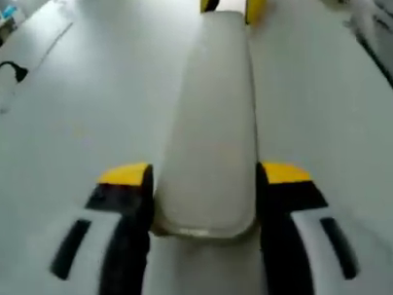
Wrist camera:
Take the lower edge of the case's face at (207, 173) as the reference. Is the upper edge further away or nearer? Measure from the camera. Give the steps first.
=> Normal (right, down, forward): (-0.09, -0.49, -0.87)
Result: further away
